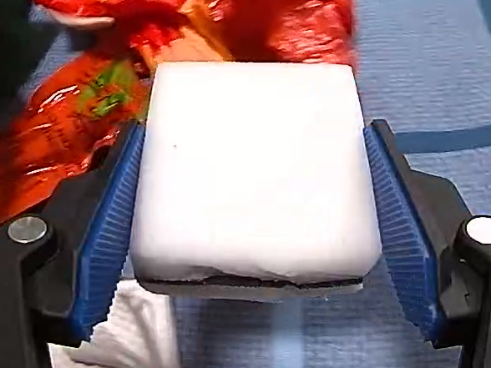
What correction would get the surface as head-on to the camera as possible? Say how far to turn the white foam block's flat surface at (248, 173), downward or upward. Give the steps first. Normal (right, down, forward): [0.00, -0.49, -0.87]
Result: Turn it down by 30°
